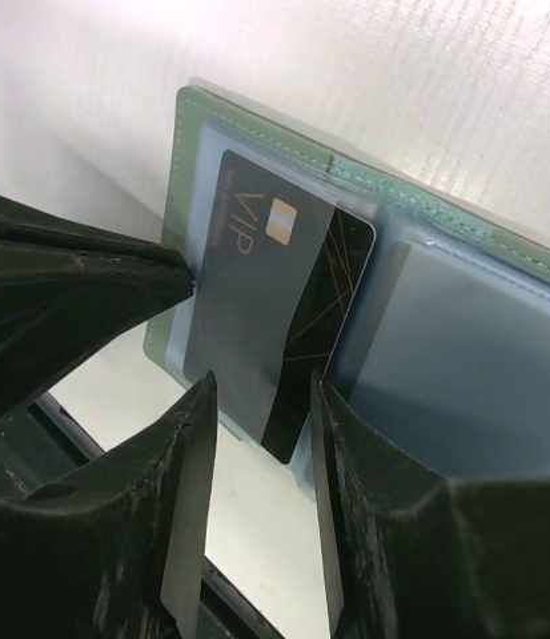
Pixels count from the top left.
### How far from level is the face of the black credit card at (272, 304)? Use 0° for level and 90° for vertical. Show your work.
Normal (right, down, forward): (-0.64, 0.29, -0.71)
Up: (-0.60, 0.30, -0.74)
Result: 3 degrees

